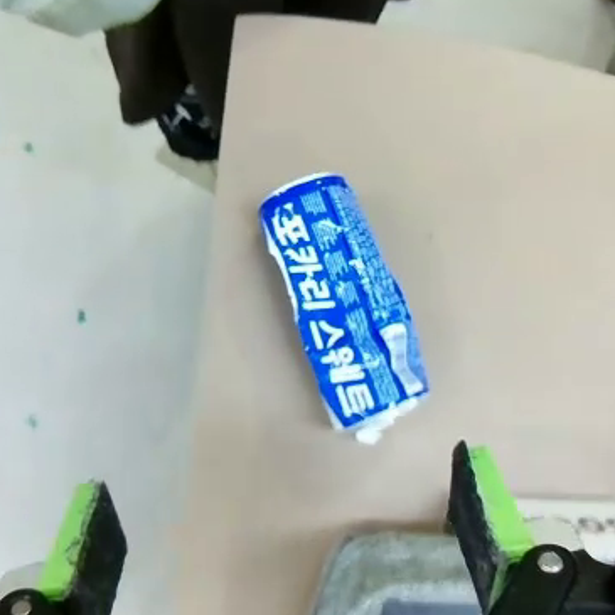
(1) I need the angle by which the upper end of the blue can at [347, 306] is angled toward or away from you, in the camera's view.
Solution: Away from me by 3 degrees
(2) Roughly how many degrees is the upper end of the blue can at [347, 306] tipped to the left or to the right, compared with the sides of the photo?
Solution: To the left by 20 degrees
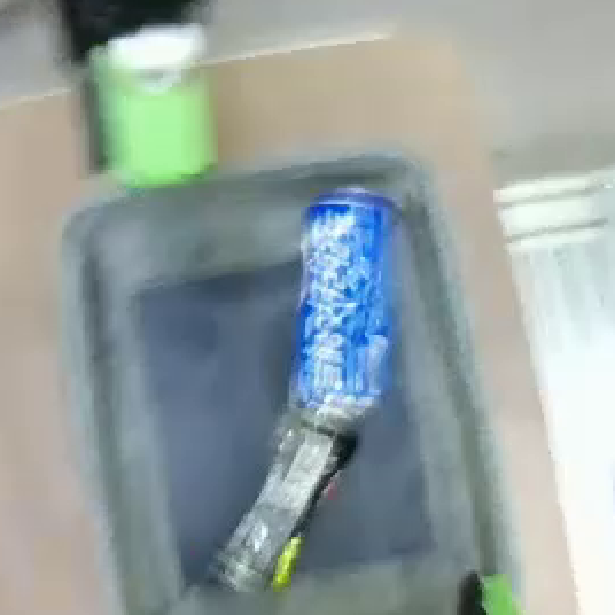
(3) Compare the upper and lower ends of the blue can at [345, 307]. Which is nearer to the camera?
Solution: The lower end
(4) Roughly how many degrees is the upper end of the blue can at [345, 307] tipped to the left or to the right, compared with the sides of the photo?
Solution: To the right by 5 degrees
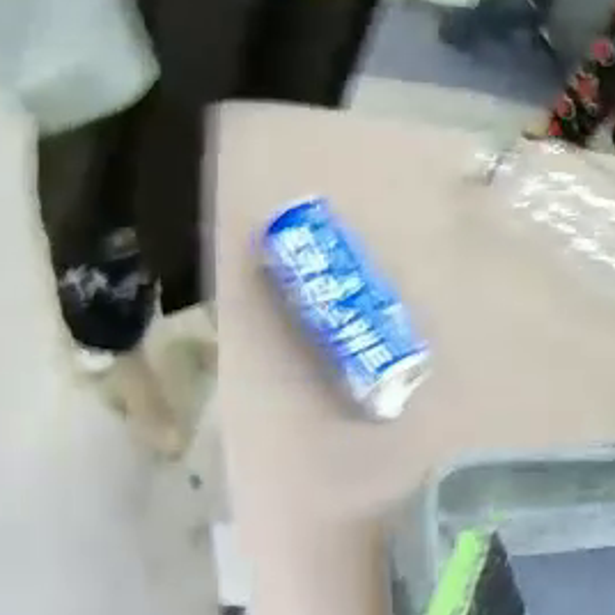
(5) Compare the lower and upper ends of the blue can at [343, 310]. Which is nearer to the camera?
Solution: The lower end
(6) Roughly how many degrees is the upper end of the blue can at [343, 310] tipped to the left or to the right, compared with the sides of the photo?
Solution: To the left by 33 degrees
